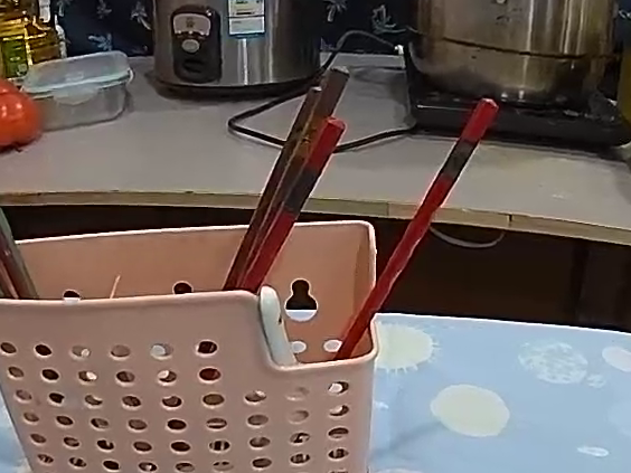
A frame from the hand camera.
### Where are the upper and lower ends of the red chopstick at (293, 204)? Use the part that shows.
(338, 119) and (248, 290)

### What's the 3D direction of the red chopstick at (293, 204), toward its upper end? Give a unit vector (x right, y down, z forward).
[0.43, -0.77, -0.48]

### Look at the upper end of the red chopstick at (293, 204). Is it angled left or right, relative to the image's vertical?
right

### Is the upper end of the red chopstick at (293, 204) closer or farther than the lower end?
closer

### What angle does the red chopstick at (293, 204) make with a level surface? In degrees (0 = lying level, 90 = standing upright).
63 degrees

